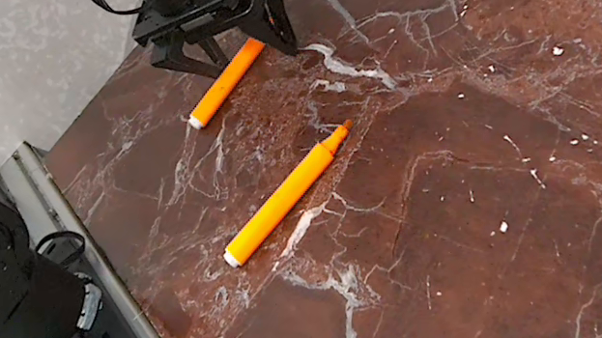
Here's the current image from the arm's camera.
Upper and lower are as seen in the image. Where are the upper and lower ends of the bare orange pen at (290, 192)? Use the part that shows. (349, 123) and (228, 263)
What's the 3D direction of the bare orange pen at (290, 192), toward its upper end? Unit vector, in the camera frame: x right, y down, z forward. x=0.68, y=-0.73, z=0.04
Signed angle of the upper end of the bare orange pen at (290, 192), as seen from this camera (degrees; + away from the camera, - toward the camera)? 0
